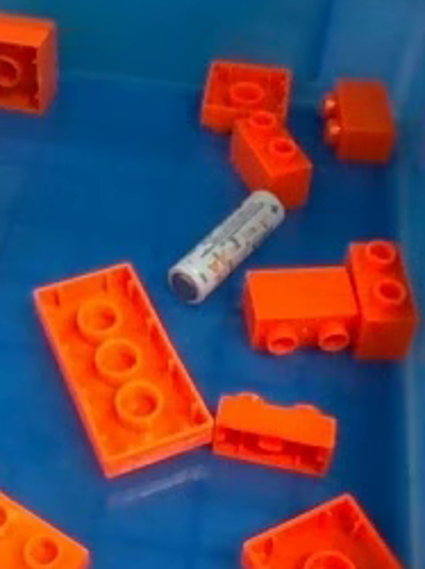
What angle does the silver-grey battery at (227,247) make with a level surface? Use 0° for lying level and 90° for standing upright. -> 0 deg
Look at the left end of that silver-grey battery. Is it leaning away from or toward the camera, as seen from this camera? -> Toward the camera
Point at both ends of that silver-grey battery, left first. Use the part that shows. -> (177,295) and (277,197)
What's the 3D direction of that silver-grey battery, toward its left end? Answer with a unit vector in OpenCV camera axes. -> x=-0.58, y=0.58, z=-0.57
